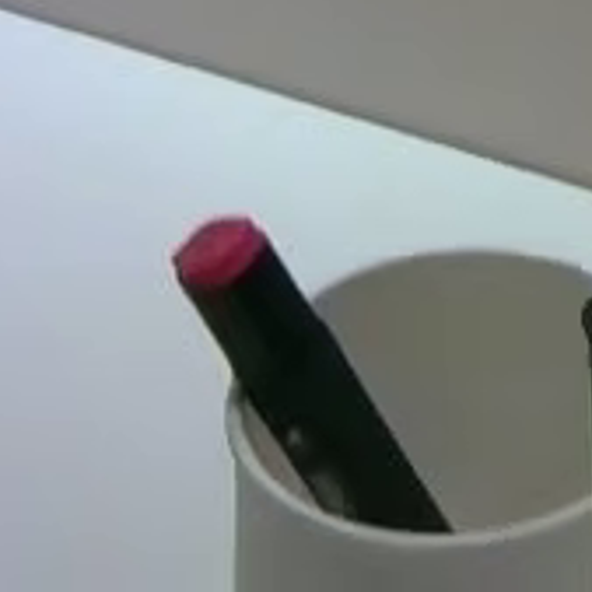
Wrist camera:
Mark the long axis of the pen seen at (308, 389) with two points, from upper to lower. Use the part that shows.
(199, 227) and (419, 553)
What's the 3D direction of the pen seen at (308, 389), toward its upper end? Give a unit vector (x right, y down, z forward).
(-0.50, -0.75, -0.44)
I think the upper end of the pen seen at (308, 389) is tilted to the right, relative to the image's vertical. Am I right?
no
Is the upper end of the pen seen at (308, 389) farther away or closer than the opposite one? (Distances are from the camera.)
closer
